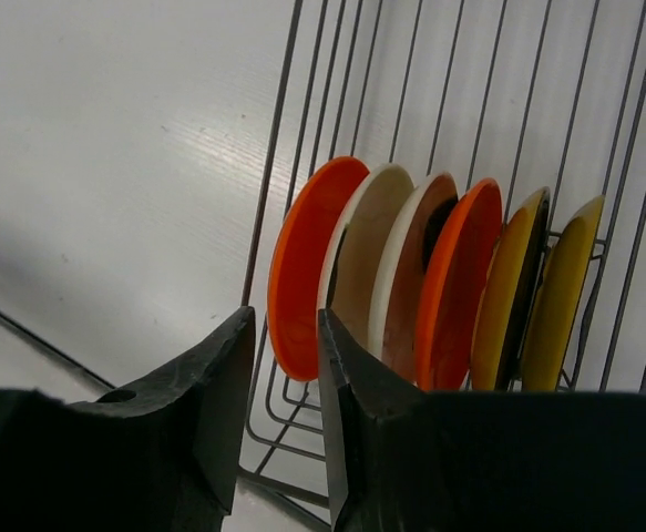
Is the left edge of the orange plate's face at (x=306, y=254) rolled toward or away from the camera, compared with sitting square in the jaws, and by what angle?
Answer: 44° toward
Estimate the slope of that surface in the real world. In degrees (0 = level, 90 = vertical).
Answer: 56°
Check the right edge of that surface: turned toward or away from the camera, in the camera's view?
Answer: away
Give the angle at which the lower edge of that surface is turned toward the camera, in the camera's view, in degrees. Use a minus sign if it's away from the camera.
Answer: -9
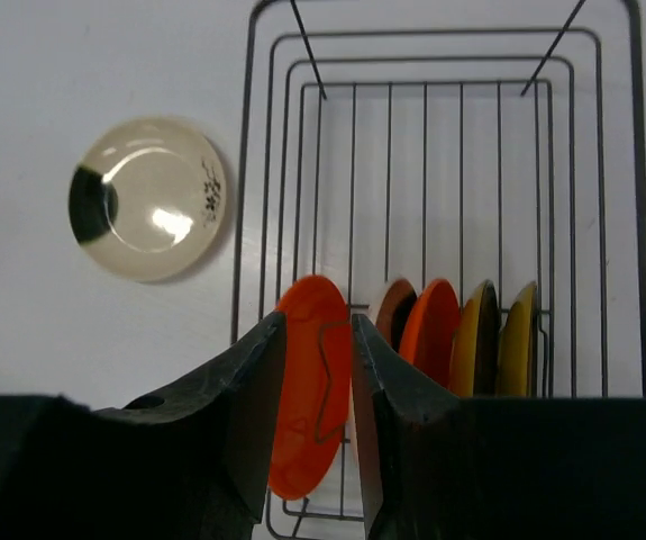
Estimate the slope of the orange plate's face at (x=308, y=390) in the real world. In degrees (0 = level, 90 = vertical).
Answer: 64°
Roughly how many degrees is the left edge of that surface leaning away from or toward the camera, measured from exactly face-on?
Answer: 55° toward
